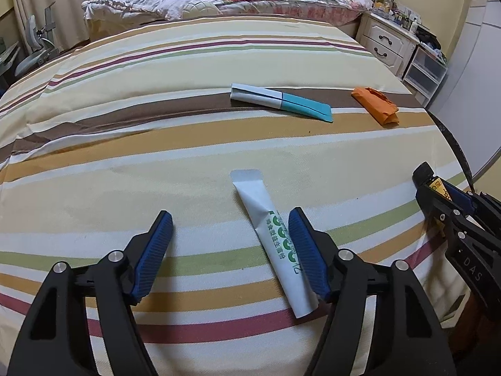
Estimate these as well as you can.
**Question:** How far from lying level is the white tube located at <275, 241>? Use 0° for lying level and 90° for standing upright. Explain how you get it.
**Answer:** Ends: lower <308, 315>; upper <241, 166>
Axis, upper to lower (right, down, forward): [0.38, 0.84, -0.40]
Up: [0.10, -0.45, -0.89]
Result: 1 degree

